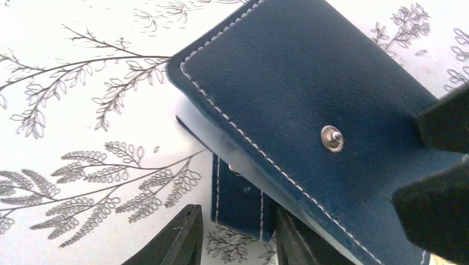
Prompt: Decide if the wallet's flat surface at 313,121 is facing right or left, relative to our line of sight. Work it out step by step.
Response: Normal (right, down, forward): [0.32, -0.20, -0.93]
Result: Right.

